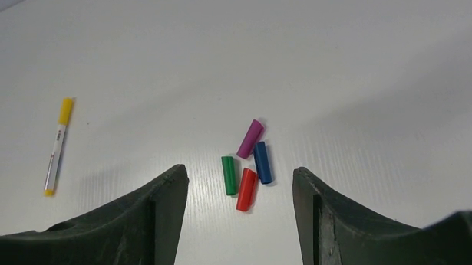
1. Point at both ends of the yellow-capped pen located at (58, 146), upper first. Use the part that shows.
(68, 98) and (47, 195)
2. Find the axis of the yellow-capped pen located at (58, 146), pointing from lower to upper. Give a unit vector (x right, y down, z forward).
(0.00, -0.93, 0.37)
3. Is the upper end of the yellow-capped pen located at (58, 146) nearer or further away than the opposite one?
Further away.
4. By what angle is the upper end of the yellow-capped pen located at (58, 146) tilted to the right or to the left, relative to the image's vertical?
To the right by 12°.
